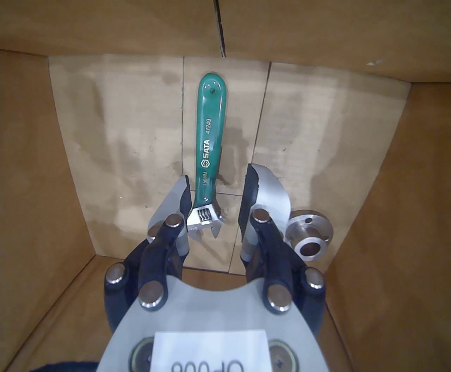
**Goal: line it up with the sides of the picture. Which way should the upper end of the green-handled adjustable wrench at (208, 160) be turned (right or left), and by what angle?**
Turn it 3° left.

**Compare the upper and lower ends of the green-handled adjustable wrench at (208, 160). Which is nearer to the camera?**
Upper.

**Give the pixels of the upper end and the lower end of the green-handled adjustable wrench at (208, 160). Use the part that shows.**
(213, 73) and (203, 240)

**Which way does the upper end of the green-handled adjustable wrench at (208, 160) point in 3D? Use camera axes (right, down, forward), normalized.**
x=0.10, y=-0.89, z=-0.44

